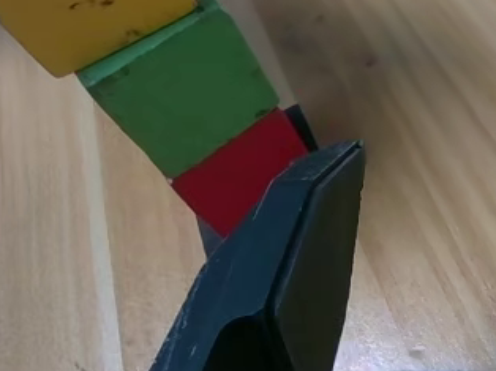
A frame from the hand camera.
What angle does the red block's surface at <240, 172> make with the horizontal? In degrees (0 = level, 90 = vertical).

89 degrees.

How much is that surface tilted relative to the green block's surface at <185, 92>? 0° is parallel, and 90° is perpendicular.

4 degrees.

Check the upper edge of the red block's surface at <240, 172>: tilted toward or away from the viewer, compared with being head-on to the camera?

Toward.

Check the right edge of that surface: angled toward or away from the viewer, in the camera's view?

Away.

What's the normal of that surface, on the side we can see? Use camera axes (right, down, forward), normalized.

(0.40, 0.60, -0.69)

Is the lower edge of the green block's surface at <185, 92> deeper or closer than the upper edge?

Deeper.

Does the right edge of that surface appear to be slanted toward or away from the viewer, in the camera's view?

Away.

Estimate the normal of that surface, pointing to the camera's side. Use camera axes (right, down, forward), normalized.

(0.41, 0.54, -0.73)

